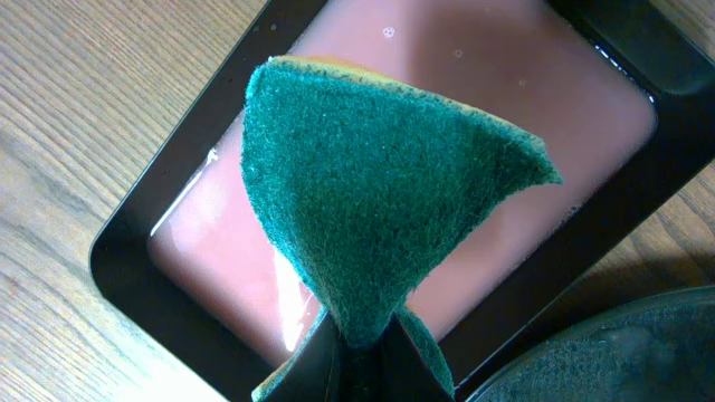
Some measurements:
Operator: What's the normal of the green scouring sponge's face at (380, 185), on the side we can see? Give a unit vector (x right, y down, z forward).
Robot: [-0.08, 0.08, -0.99]
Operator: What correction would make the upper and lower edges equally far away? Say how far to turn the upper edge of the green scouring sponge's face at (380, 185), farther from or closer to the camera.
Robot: Turn it farther from the camera by 2°
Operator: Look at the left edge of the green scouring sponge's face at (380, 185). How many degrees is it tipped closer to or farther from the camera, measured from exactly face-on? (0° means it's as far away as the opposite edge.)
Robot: Farther from the camera by 1°
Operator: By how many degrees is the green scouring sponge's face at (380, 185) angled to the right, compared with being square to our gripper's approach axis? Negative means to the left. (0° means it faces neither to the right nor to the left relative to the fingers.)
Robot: -4
